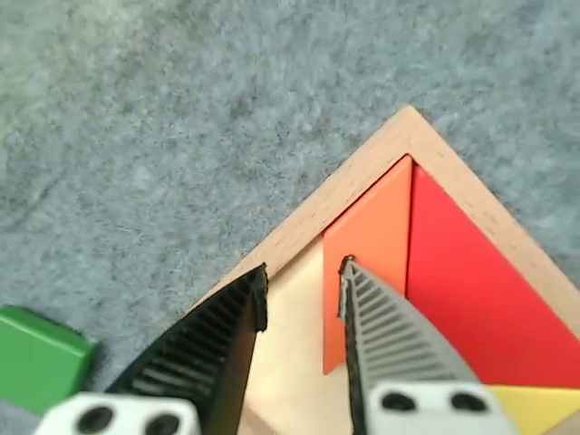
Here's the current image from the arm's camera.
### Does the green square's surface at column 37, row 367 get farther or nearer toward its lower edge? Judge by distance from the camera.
farther

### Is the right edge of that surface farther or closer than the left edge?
closer

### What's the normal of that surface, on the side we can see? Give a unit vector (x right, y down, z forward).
[-0.09, 0.22, -0.97]

